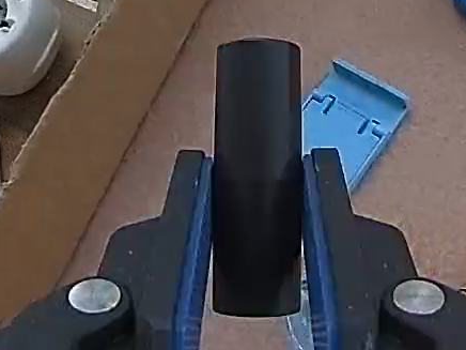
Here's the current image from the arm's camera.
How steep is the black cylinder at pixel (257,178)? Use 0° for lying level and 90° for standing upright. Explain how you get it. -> Ends: lower (253,318); upper (261,38)
Axis, upper to lower (right, down, forward): [-0.03, 1.00, -0.02]
Up: [-0.29, -0.31, -0.90]
Result: 16 degrees
